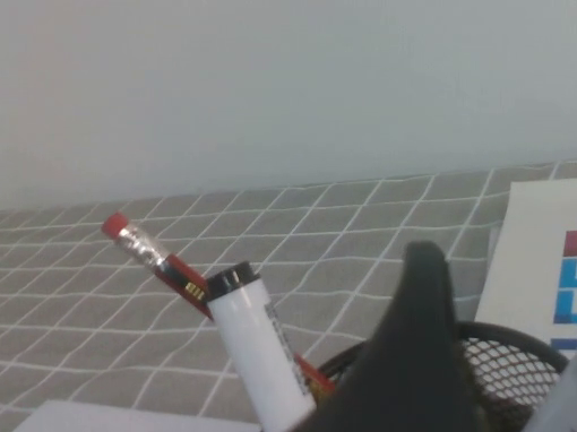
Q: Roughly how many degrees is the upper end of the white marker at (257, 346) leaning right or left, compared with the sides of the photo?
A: 22 degrees left.
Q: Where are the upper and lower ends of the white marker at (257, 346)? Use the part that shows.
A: (226, 269) and (291, 426)
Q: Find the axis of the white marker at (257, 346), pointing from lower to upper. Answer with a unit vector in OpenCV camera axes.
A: [-0.40, -0.91, 0.11]
